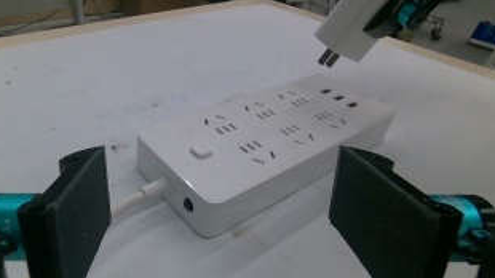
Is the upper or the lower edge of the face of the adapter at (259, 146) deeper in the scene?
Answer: Upper.
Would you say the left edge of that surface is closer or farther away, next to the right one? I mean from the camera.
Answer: Closer.
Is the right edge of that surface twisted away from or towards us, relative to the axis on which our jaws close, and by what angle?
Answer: 5 degrees away.
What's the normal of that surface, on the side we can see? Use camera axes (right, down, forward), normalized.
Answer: [0.19, -0.82, -0.55]
